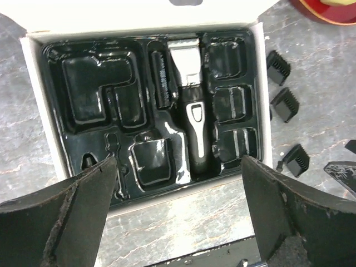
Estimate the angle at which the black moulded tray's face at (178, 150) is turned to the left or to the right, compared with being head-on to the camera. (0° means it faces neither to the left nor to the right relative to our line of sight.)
to the right by 19 degrees

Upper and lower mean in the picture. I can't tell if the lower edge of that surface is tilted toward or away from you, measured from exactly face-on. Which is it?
away from me

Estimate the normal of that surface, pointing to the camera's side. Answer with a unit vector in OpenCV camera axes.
x=0.32, y=0.13, z=-0.94

